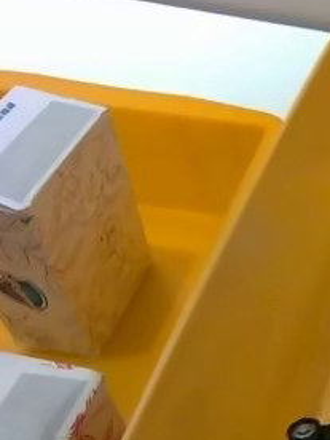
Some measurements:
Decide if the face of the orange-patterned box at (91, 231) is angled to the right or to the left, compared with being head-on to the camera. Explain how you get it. Normal (right, down, forward): (0.90, 0.23, -0.36)
Result: To the right.
